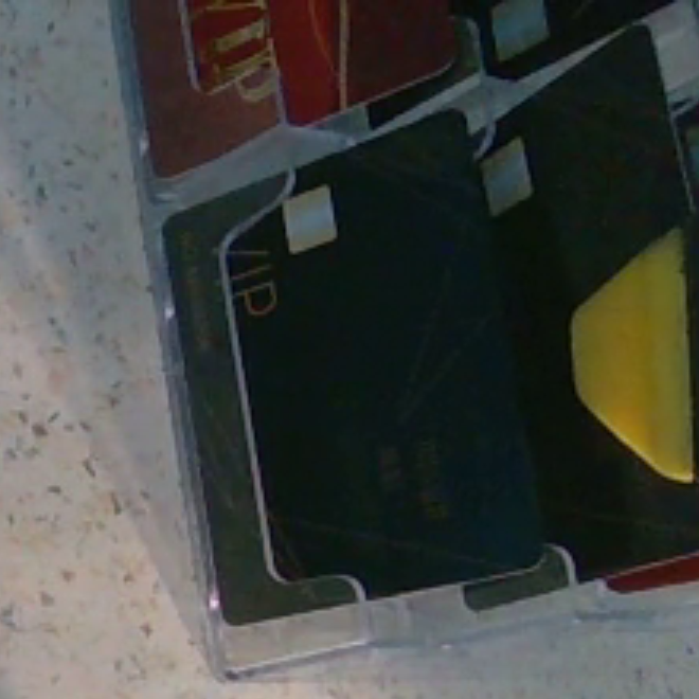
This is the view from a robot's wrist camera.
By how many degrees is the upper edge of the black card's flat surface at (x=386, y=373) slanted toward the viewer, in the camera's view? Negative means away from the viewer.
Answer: -14
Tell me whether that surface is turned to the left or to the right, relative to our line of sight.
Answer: Left
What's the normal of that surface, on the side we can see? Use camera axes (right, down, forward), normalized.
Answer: (-0.18, -0.26, -0.95)
